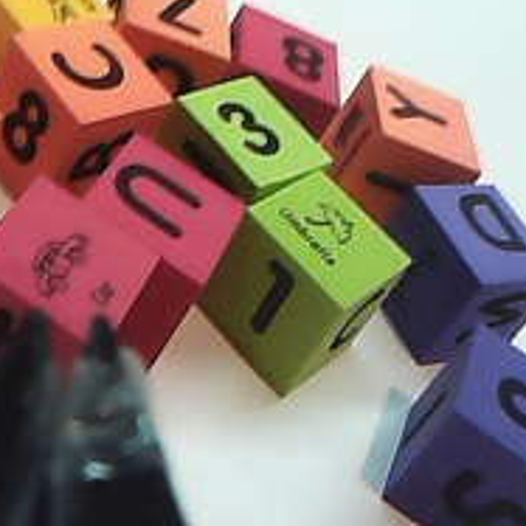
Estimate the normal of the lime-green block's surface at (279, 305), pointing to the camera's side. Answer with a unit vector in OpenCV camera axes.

x=-0.53, y=0.34, z=-0.78

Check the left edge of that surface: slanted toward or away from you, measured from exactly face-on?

away from me

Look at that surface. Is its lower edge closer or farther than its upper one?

farther

